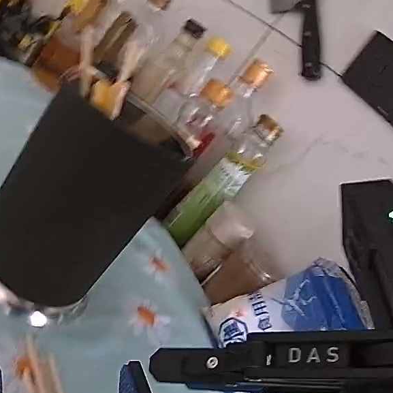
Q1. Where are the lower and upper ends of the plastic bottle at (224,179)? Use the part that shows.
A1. (171,237) and (275,121)

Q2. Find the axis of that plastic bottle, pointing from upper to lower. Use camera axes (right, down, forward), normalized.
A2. (-0.66, 0.73, 0.20)

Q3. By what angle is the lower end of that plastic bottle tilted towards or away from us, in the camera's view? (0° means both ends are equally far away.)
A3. Away from us by 7°.

